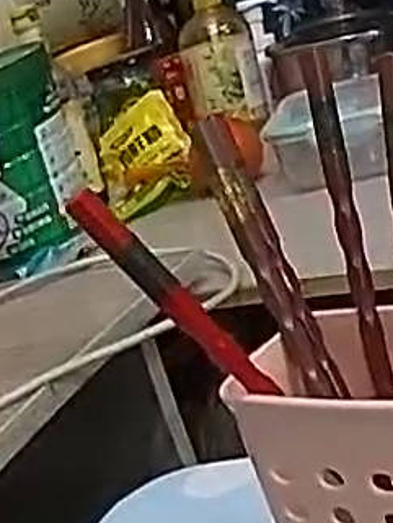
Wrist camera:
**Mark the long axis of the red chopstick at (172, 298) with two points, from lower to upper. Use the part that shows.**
(273, 402) and (74, 194)

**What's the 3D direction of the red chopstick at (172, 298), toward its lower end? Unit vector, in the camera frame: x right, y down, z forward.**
[0.65, 0.70, 0.31]

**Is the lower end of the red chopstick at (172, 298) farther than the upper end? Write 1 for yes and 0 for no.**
1

